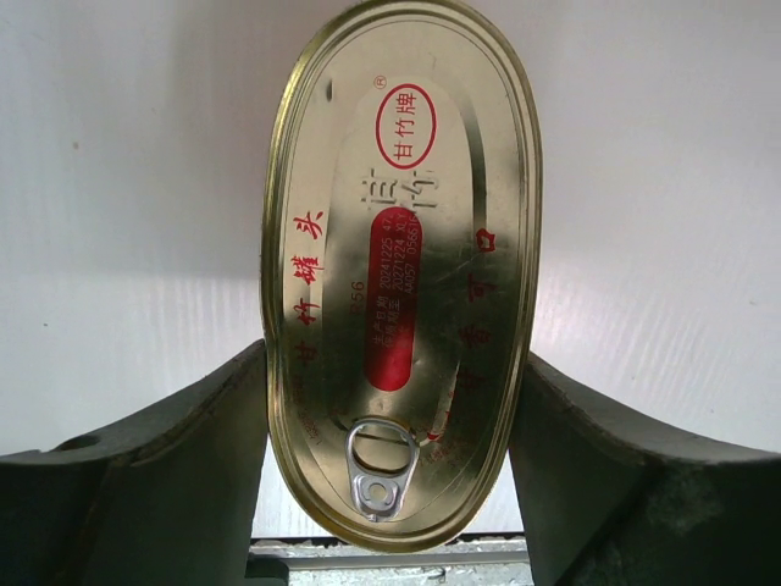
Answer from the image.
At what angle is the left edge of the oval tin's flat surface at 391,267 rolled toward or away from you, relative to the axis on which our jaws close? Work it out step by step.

Normal (right, down, forward): [-0.19, 0.17, -0.97]
Line between the fingertips: [1.00, -0.01, -0.01]
Result: 11° away from me

